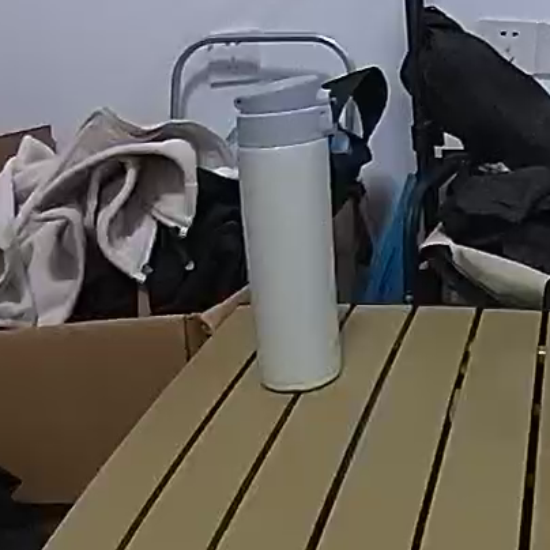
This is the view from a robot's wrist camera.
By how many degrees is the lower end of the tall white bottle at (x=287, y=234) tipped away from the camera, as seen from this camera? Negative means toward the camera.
16
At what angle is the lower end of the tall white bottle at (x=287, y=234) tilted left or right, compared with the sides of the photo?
5 degrees right
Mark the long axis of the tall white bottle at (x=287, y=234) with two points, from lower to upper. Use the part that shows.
(x=303, y=391) and (x=277, y=79)
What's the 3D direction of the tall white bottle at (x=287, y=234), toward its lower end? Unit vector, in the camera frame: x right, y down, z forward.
(0.12, 0.94, 0.32)
